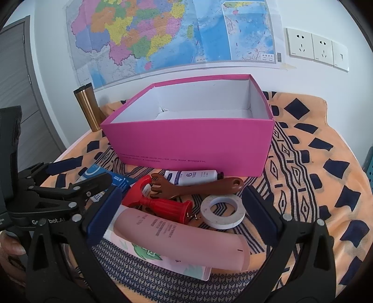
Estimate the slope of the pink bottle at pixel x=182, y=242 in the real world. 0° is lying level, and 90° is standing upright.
9 deg

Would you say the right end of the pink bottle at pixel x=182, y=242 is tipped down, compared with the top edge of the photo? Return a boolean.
true

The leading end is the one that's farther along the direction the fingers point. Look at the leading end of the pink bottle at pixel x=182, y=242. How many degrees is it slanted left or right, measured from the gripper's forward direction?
71 deg left

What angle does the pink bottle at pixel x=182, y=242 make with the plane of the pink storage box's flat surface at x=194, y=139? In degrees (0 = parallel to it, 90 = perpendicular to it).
1 deg

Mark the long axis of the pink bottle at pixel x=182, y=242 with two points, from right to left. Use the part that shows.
x=252, y=254 and x=116, y=215

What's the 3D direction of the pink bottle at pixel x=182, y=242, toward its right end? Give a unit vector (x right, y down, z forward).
x=0.95, y=0.18, z=-0.24

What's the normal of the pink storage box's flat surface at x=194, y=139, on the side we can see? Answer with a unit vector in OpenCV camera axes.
x=-0.27, y=0.67, z=-0.69

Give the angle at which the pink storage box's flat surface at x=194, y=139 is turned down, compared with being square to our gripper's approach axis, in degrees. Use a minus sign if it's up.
28

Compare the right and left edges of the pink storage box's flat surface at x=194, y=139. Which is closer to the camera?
the right edge

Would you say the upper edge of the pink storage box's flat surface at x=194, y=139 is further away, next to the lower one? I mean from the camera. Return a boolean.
false

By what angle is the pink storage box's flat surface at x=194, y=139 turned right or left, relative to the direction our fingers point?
20 deg left

